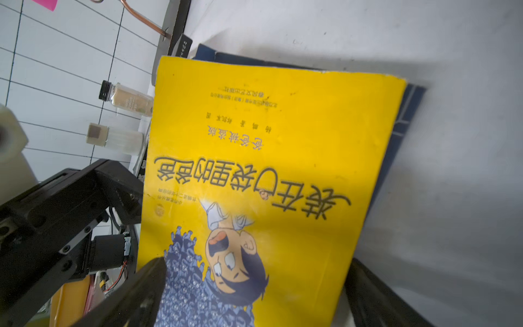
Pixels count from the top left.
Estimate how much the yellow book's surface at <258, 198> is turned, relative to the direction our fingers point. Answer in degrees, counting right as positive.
-25

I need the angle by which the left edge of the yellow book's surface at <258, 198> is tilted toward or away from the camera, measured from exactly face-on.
21° away from the camera

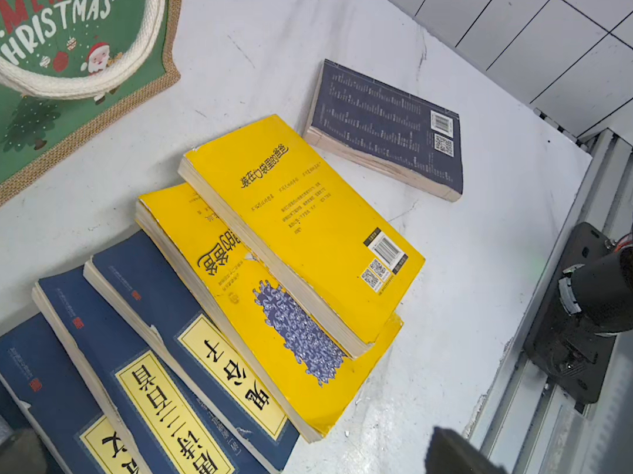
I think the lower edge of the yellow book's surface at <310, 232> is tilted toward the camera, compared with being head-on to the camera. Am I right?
yes

